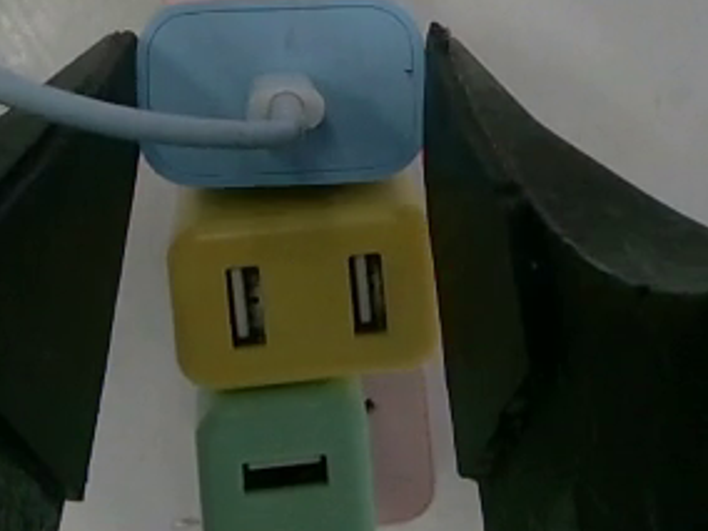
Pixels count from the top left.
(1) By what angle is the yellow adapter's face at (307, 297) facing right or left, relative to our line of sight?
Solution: Right by 2°
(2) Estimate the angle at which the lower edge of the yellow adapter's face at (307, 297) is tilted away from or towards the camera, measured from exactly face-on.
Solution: Away from the camera by 20°
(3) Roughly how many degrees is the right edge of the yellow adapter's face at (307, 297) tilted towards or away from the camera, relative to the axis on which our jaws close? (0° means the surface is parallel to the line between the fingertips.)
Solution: Away from the camera by 3°
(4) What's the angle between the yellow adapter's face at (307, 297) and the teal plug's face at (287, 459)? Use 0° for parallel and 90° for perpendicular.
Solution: 1°
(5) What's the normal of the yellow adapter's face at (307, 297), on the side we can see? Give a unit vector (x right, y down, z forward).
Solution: (0.08, 0.32, -0.94)
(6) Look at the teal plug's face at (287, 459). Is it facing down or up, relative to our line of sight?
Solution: Down
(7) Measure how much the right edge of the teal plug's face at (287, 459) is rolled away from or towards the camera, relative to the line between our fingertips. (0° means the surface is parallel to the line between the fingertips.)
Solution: Away from the camera by 4°
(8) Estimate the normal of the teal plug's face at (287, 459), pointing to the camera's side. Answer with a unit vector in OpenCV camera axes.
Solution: (0.09, 0.31, -0.94)
